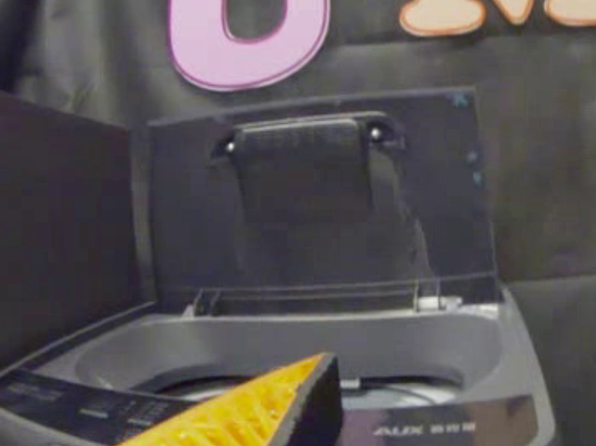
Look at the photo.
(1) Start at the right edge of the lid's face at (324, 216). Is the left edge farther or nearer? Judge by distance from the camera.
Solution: farther
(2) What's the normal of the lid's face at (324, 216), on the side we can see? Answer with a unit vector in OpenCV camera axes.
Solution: [-0.32, 0.01, -0.95]
